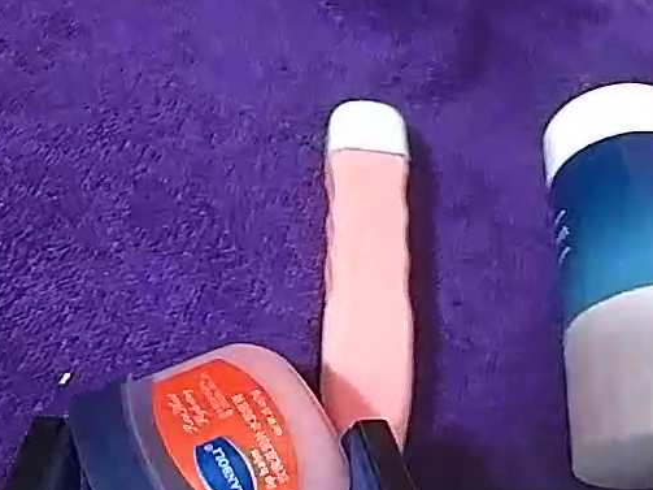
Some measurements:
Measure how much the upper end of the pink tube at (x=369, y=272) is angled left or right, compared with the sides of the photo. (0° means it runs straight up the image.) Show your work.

Ends: upper (x=370, y=101); lower (x=363, y=443)
Result: 1 deg right

